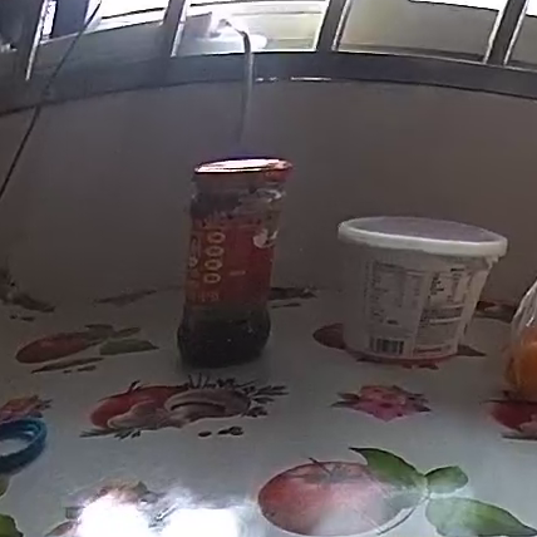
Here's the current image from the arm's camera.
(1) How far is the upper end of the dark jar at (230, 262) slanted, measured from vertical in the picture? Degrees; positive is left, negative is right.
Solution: -7
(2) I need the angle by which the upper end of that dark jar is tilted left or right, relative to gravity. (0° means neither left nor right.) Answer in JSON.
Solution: {"direction": "right", "degrees": 1}
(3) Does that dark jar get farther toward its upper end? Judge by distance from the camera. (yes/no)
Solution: no
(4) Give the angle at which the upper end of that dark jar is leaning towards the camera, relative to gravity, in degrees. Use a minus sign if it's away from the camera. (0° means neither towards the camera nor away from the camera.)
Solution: 0
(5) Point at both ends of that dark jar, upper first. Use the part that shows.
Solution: (245, 157) and (221, 368)
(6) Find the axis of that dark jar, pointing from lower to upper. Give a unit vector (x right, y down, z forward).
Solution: x=0.05, y=-0.98, z=-0.22
